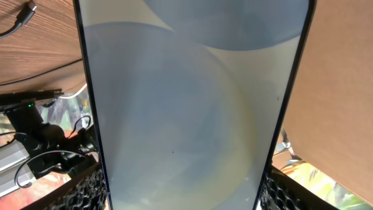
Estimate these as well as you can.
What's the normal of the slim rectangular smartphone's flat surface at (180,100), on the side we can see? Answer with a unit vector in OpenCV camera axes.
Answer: x=-0.04, y=0.36, z=-0.93
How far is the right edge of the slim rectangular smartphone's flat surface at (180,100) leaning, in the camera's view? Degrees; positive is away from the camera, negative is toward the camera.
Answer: -4
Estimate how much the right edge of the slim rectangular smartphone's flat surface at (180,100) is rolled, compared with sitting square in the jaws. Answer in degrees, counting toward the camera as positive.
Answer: 2
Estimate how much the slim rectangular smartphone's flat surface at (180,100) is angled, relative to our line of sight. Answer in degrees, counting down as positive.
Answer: 20
